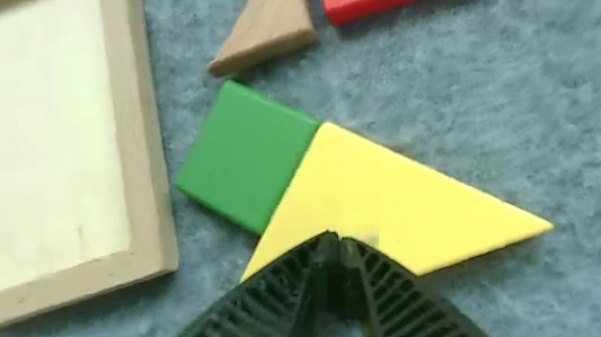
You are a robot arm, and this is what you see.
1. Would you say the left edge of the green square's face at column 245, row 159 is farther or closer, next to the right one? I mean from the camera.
Farther
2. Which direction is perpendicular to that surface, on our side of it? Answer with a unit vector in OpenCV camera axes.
(-0.34, -0.18, -0.92)
